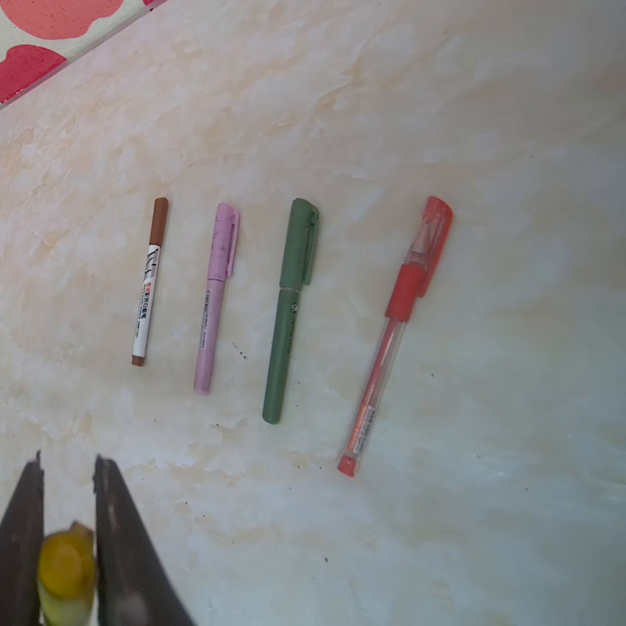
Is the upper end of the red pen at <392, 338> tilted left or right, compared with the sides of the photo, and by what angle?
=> right by 20 degrees
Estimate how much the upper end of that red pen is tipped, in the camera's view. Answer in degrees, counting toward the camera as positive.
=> -4
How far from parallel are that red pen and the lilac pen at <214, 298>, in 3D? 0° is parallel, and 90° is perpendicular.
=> 12 degrees
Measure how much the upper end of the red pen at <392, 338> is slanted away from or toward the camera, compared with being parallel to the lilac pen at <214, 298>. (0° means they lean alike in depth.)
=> toward by 2 degrees
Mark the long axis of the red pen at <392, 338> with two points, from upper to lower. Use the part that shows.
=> <442, 198> and <344, 473>
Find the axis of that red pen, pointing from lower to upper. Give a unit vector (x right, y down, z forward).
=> (0.33, -0.94, 0.07)
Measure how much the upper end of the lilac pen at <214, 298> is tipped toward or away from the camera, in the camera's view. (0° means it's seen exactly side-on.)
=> away by 8 degrees
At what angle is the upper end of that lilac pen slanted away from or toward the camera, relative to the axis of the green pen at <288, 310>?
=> away by 1 degree
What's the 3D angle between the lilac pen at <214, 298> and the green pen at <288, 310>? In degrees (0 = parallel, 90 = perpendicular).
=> 2 degrees
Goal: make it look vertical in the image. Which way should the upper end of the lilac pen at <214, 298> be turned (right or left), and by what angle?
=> turn it left by 9 degrees
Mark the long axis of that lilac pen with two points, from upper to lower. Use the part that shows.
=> <230, 204> and <199, 393>
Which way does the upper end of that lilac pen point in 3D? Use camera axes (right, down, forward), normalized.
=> (0.15, -0.98, 0.13)
